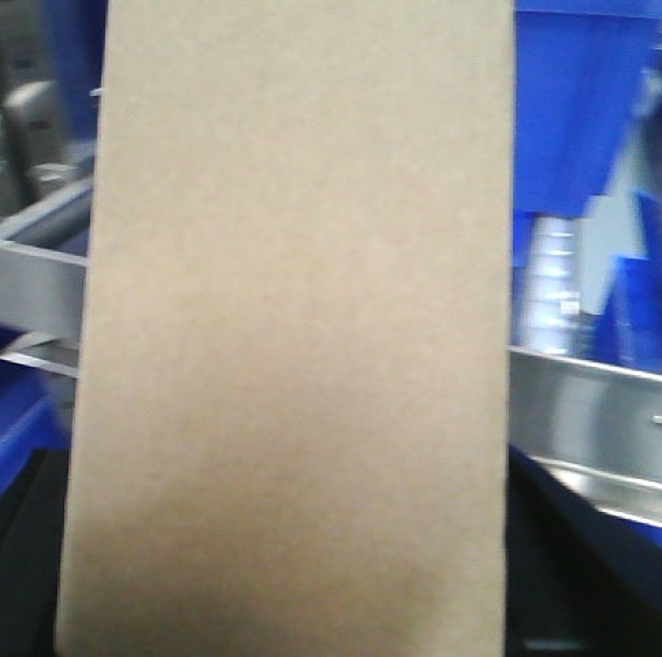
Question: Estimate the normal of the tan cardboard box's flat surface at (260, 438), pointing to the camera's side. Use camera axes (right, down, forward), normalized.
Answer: x=0.07, y=0.00, z=-1.00

